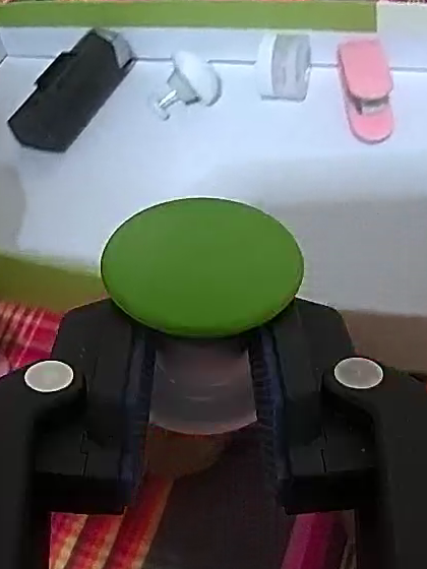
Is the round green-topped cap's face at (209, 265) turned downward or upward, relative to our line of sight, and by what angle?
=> Up by 41°
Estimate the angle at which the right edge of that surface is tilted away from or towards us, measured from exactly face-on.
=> Towards by 5°
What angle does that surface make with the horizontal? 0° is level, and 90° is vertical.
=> 8°
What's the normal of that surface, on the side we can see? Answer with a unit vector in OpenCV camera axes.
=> (-0.06, -0.63, -0.77)
